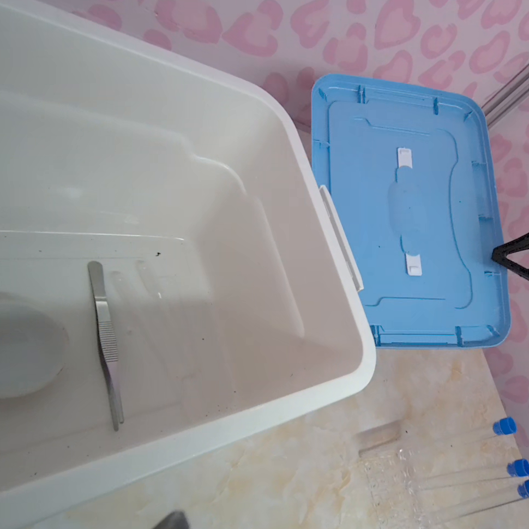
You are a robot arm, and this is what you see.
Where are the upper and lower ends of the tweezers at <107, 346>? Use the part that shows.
<95, 260> and <119, 430>
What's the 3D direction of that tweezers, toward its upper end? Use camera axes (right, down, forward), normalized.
(-0.22, -0.87, 0.44)
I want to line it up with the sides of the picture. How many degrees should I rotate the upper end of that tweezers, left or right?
turn it 8 degrees right
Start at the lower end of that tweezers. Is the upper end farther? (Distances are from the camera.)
yes
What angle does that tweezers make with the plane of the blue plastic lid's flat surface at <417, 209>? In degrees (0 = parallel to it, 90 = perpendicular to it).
3 degrees
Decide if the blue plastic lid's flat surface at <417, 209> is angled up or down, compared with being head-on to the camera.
up
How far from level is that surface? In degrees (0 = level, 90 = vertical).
26 degrees
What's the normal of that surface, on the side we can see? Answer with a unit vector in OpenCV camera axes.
(0.05, -0.40, -0.91)
